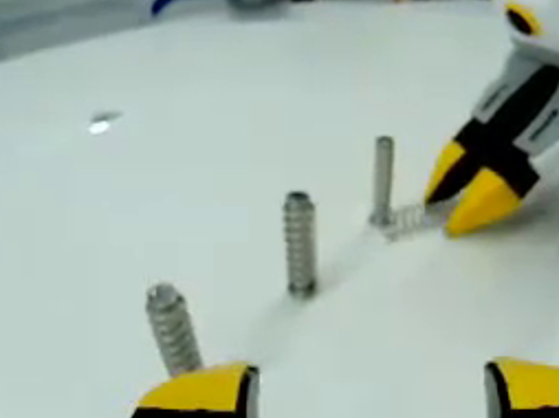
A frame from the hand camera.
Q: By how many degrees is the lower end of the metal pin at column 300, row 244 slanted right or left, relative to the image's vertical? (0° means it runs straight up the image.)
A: 4° right
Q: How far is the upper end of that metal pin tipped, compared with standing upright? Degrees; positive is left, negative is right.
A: 0
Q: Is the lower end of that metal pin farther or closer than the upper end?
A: farther
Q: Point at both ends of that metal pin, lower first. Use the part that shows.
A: column 304, row 296 and column 297, row 192
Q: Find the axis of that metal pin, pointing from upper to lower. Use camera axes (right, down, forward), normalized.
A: (0.06, 0.84, 0.53)
